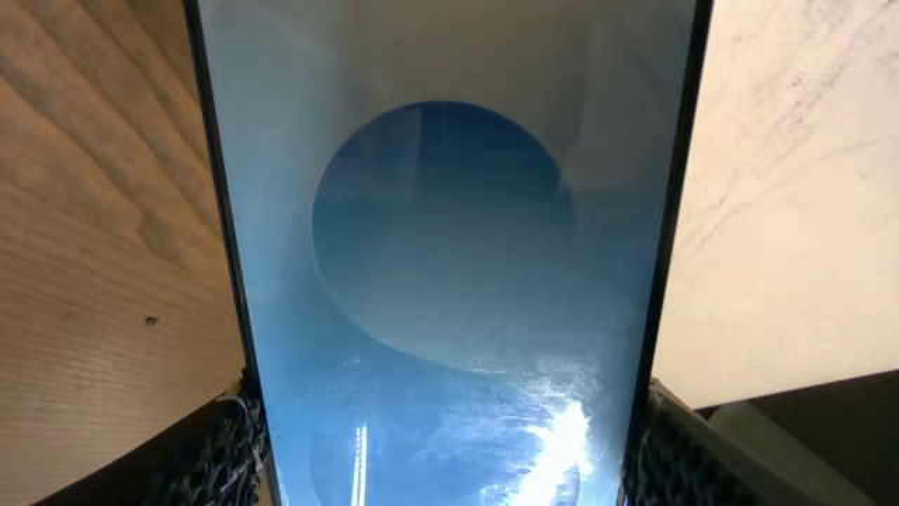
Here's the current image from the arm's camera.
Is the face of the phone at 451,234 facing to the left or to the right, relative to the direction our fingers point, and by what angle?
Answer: 1 degree to the left
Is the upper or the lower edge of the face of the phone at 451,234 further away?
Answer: the lower edge
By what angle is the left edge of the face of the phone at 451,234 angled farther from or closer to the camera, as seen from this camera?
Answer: 1 degree farther from the camera
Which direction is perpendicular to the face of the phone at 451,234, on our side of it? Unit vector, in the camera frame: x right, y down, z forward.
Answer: x=-0.02, y=0.30, z=-0.95
